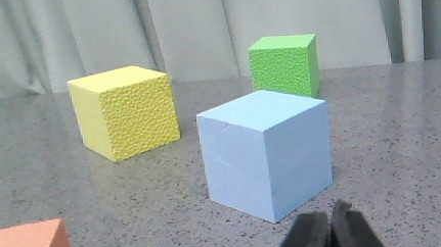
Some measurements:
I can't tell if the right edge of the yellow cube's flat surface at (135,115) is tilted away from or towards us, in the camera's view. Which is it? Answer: away
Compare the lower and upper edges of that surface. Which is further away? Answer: lower
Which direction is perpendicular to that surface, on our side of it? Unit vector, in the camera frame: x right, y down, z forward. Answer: x=0.56, y=0.19, z=-0.80
